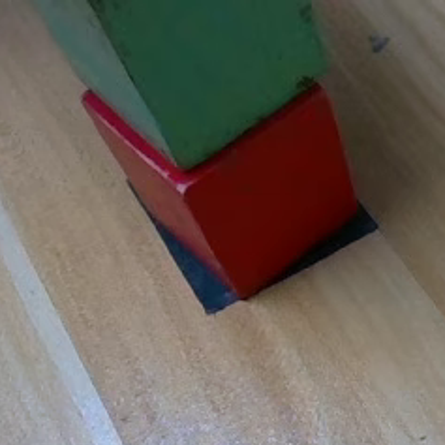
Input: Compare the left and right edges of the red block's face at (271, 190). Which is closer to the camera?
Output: left
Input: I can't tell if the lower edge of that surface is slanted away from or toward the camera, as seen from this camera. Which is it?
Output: away
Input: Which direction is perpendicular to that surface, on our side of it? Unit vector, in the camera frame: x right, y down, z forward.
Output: x=0.52, y=0.51, z=-0.69
